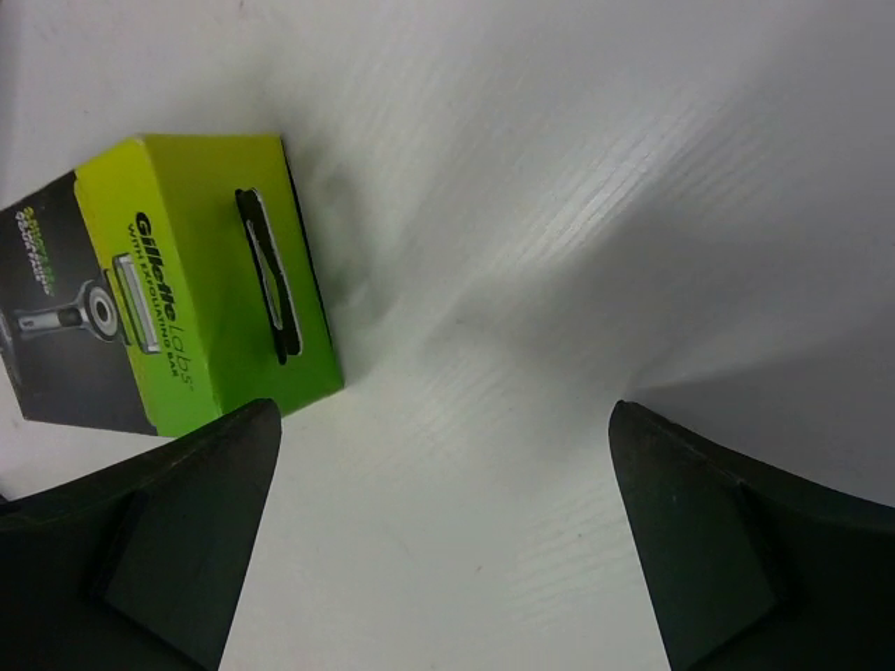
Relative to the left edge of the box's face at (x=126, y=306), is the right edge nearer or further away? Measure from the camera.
Nearer

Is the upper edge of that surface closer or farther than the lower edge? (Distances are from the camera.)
Closer

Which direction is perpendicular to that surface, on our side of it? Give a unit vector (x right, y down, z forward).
(-0.54, 0.27, -0.80)

